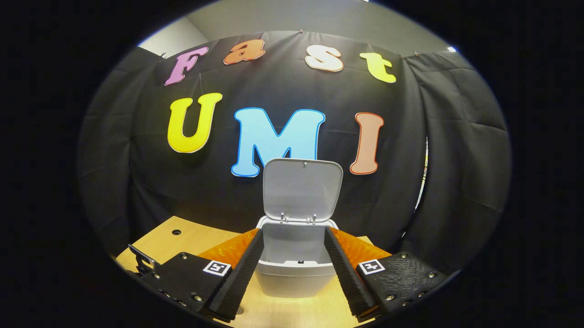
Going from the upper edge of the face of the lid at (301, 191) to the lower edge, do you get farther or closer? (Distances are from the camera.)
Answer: Farther.
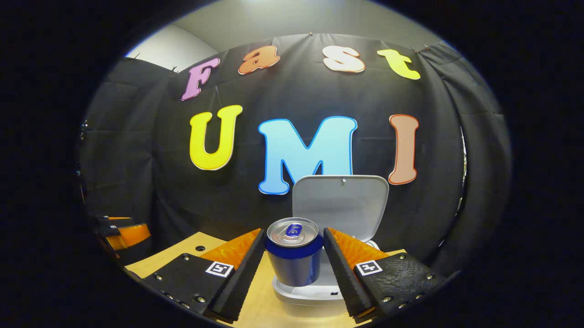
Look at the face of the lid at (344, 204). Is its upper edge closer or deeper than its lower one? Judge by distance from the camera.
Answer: Closer.
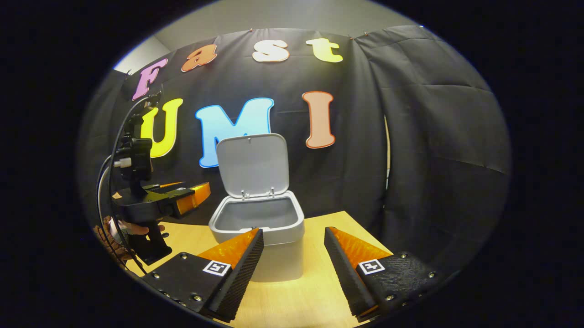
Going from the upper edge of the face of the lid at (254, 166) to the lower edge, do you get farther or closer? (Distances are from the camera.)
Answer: Farther.
